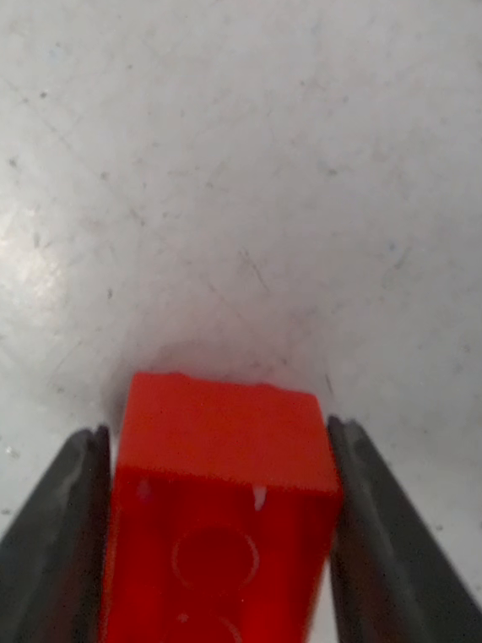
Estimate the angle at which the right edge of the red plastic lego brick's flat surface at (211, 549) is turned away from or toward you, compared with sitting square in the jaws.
Away from me by 2°
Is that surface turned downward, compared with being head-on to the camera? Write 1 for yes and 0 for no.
1
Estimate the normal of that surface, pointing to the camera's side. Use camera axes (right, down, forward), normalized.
(0.07, 0.50, -0.86)
